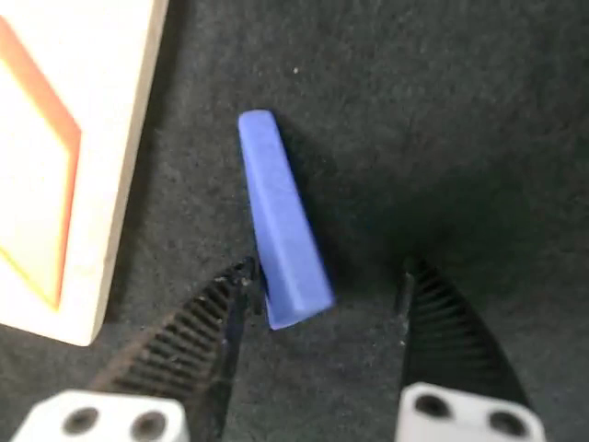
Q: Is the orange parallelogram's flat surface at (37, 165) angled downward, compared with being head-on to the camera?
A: yes
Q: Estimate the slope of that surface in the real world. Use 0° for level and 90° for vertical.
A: 3°
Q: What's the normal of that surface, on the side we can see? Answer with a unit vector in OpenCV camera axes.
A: x=-0.04, y=0.42, z=-0.91
